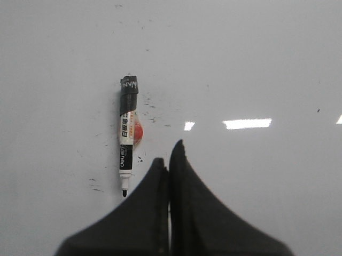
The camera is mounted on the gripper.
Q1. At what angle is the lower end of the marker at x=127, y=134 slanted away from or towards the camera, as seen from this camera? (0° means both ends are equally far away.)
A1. Towards the camera by 1°

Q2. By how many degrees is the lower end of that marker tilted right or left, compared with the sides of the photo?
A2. Left by 3°

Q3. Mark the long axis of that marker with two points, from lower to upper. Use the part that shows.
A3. x=124, y=196 and x=129, y=75

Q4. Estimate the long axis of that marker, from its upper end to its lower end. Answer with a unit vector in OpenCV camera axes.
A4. x=-0.03, y=1.00, z=-0.05

